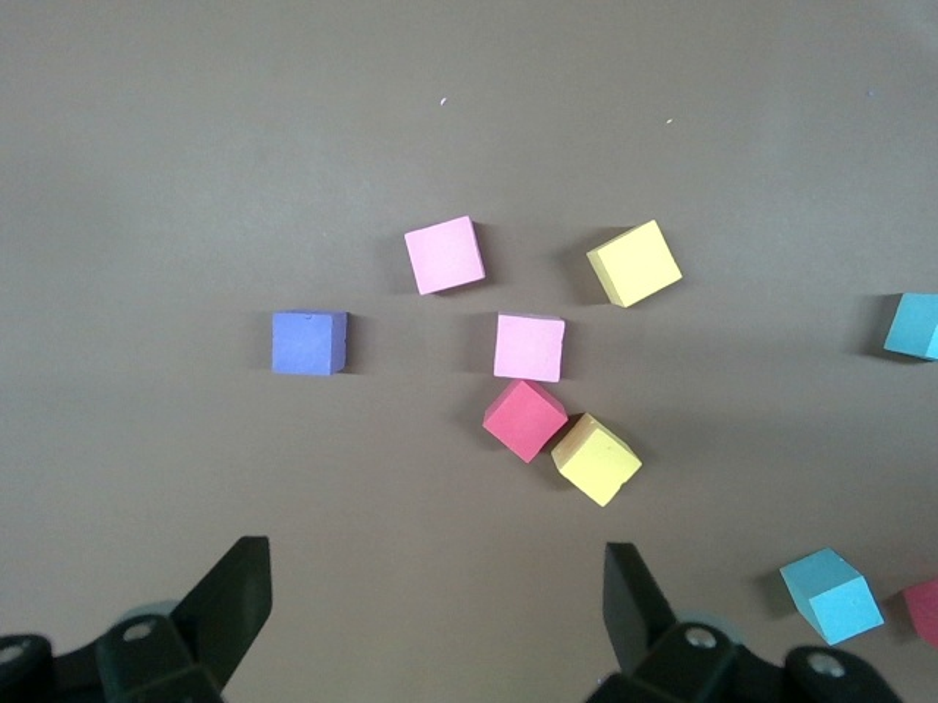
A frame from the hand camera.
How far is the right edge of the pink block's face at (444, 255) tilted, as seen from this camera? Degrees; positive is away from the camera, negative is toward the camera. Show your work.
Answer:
Normal (right, down, forward): x=-0.04, y=0.14, z=-0.99
Result: -4
